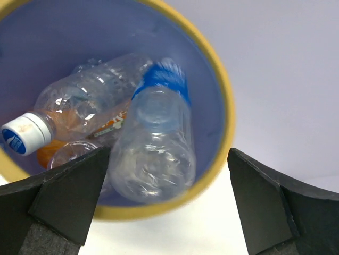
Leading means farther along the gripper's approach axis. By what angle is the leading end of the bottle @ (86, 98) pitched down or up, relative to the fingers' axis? down by 12 deg
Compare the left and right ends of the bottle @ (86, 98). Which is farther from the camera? the right end
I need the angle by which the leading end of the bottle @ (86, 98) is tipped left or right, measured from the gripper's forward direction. right by 25 deg
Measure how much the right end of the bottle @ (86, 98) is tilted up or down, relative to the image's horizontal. up by 33 deg
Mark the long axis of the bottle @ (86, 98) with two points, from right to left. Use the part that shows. (149, 58) and (10, 147)
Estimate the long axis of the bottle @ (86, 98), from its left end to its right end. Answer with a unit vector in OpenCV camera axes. (0.44, -0.56, 0.70)
